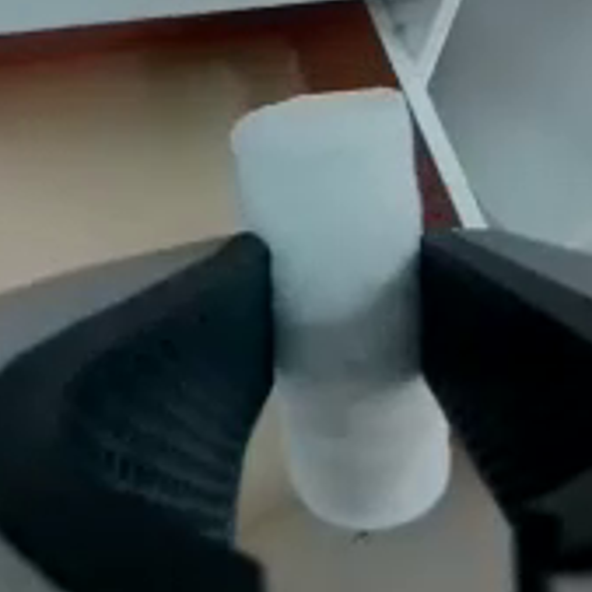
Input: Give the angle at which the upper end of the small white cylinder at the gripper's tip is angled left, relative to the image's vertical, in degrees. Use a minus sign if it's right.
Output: 6
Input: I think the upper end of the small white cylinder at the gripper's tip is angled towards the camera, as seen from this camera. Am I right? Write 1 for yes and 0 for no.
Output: 1
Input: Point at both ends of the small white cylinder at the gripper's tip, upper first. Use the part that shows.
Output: (322, 93) and (372, 532)
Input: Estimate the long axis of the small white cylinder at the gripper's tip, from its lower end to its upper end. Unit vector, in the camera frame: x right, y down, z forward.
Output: x=-0.12, y=-0.82, z=-0.56
